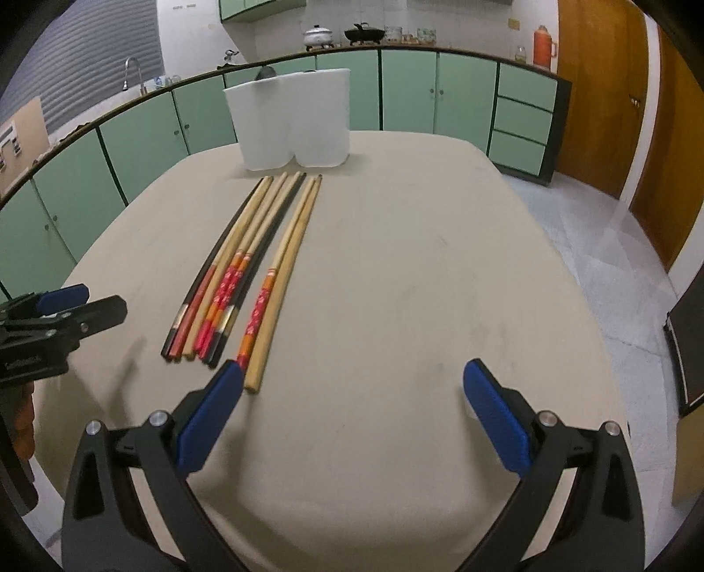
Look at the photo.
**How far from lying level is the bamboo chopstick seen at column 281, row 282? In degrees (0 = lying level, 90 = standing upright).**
0°

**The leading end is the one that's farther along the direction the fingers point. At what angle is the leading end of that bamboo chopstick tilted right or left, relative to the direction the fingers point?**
4° right

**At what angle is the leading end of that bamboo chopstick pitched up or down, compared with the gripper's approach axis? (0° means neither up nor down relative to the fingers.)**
33° up

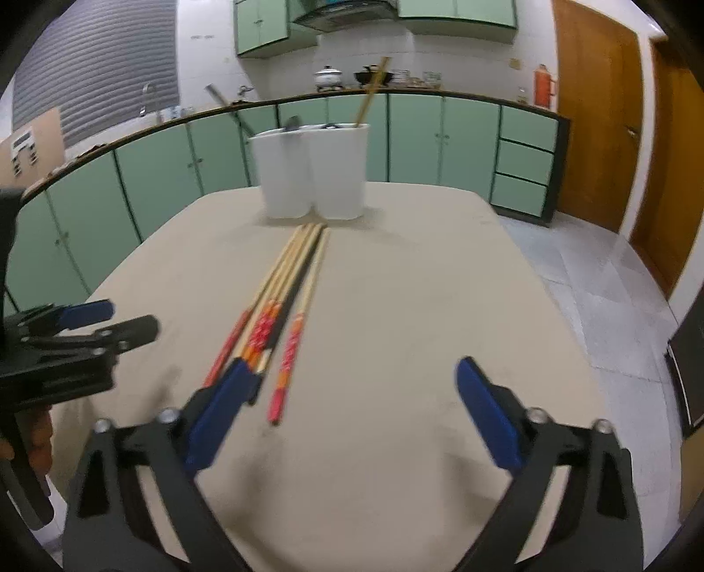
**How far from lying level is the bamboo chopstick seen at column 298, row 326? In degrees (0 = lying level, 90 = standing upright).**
2°

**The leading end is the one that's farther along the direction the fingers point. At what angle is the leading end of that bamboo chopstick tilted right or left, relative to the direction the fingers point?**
3° right

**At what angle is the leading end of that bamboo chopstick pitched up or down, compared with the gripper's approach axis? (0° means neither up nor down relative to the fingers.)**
23° up

